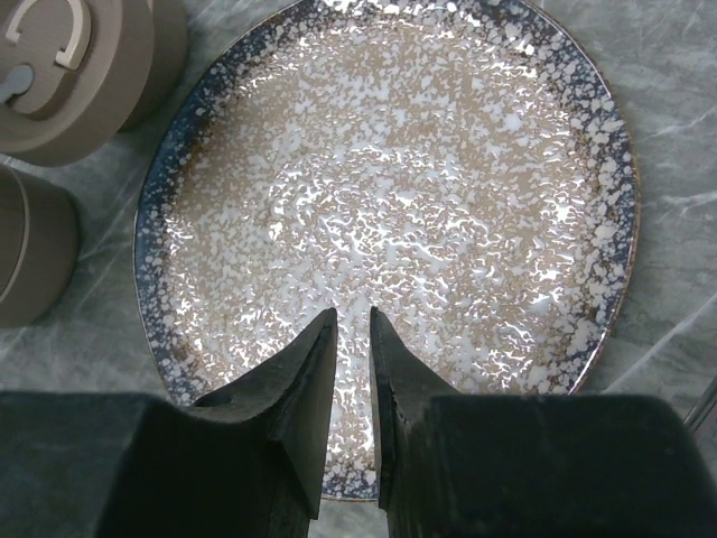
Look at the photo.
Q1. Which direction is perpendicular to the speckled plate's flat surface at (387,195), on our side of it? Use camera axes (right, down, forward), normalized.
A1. [-0.36, -0.15, -0.92]

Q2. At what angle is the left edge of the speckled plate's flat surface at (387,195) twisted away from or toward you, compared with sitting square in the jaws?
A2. 19 deg away

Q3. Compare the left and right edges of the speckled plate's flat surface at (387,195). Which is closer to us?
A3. right

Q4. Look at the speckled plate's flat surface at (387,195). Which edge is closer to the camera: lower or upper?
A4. lower

